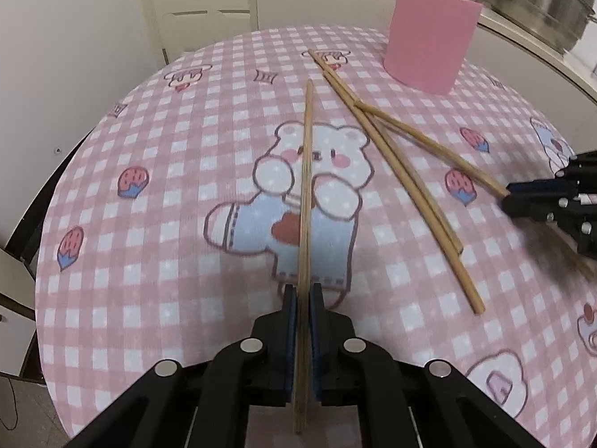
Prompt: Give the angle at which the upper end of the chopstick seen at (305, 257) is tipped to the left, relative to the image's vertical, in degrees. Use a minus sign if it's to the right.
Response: -1

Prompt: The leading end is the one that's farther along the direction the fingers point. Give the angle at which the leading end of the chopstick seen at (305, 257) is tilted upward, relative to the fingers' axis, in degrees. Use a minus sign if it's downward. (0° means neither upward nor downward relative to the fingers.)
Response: 43

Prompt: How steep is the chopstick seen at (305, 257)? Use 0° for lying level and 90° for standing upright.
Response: 1°

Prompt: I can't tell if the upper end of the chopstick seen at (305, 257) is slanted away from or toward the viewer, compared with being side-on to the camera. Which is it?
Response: away from the viewer

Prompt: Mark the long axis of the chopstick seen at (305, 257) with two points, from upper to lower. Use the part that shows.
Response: (308, 79) and (301, 433)

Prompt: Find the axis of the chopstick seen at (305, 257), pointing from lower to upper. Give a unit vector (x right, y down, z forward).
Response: [0.03, -0.85, 0.52]

